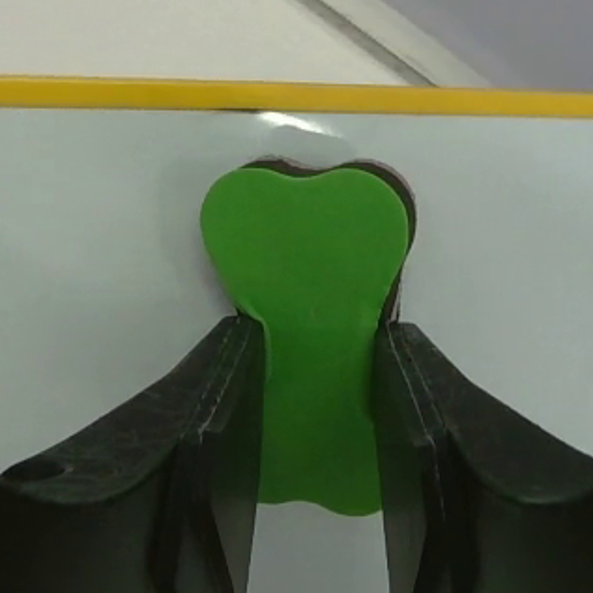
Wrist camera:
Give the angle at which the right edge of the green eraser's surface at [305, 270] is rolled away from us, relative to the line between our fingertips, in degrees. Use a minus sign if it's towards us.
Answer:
-5
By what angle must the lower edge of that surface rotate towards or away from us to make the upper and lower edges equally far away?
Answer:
Turn it towards us by 9°.
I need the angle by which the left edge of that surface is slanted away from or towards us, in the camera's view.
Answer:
Away from us by 6°.
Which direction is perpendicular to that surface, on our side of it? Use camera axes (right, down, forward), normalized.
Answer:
x=-0.12, y=0.20, z=-0.97
